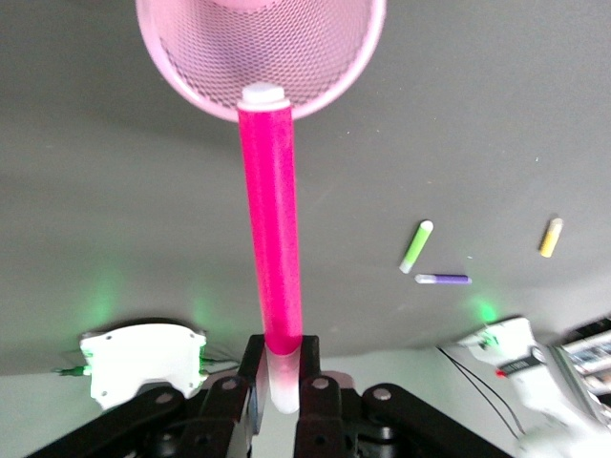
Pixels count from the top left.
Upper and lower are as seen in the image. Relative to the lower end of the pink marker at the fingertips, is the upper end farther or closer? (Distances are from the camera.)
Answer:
closer
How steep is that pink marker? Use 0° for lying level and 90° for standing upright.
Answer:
28 degrees
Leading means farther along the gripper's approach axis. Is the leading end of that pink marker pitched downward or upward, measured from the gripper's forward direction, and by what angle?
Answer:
down by 66 degrees
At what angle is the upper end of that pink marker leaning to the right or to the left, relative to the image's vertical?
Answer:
left by 4 degrees
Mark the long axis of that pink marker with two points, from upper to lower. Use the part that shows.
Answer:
263,83 and 289,412
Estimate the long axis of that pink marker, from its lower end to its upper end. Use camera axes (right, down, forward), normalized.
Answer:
x=-0.03, y=-0.88, z=-0.48
